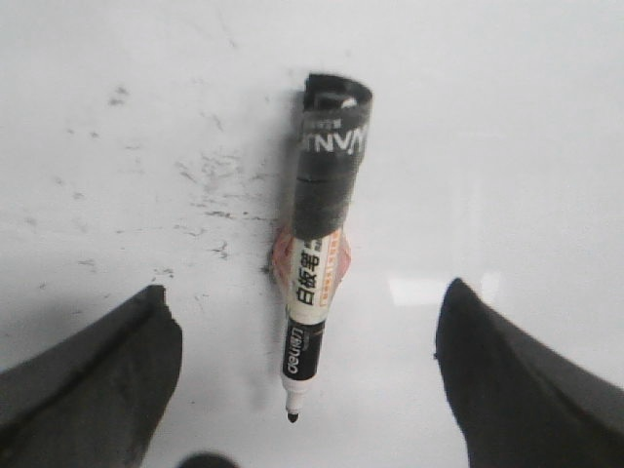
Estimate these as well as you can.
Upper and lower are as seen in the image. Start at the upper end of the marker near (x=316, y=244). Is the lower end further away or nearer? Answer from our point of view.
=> Further away.
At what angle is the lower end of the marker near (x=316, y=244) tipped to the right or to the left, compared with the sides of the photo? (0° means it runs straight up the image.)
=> 8° left.
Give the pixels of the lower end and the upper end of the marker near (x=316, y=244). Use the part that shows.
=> (x=290, y=421) and (x=340, y=76)
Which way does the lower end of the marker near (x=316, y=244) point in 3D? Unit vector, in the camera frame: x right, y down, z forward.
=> [-0.11, 0.84, 0.53]
